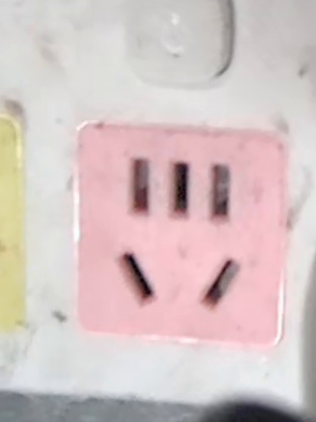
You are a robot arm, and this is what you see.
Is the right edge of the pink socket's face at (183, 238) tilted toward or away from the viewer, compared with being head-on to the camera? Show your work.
Normal (right, down, forward): [-0.32, 0.34, -0.88]
Result: Toward the viewer
